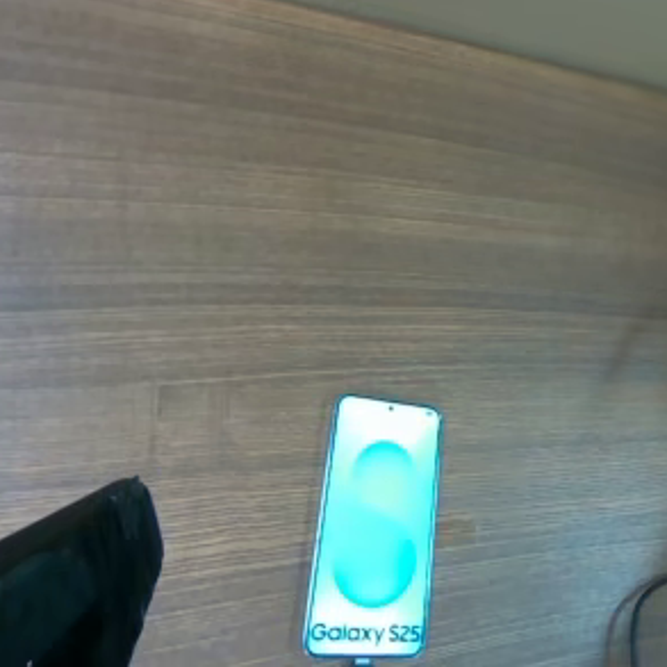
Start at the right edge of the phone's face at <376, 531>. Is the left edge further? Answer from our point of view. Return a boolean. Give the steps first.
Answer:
Normal (right, down, forward): (0.25, -0.28, -0.93)
Result: False
